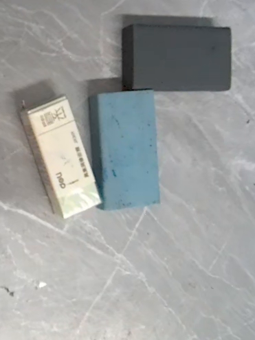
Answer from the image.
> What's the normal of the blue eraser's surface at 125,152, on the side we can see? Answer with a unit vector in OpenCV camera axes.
(0.46, 0.06, -0.89)
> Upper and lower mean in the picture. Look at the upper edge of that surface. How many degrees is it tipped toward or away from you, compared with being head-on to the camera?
2 degrees toward me
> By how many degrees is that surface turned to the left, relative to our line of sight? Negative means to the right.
-27
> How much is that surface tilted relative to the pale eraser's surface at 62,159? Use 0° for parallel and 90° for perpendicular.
1 degree
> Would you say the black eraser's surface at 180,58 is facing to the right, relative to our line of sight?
yes
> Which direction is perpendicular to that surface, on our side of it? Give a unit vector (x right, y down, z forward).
(0.46, 0.07, -0.89)
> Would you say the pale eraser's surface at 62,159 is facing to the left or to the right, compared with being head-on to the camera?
to the right
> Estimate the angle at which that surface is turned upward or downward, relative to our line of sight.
4 degrees downward
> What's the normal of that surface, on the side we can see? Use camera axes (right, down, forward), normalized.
(0.46, 0.08, -0.88)
